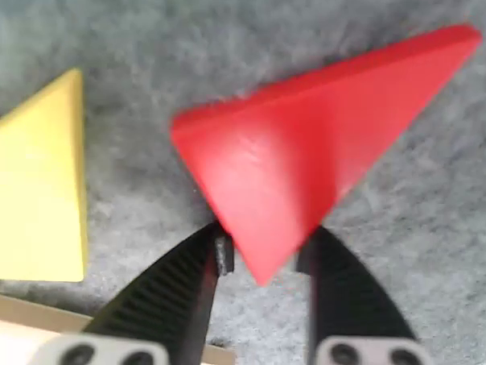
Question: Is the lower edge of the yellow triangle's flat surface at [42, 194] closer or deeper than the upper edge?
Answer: deeper

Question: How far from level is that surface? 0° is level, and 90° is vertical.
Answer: 1°

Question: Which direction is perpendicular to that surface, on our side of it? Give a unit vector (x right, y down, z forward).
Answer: x=0.04, y=0.67, z=-0.74

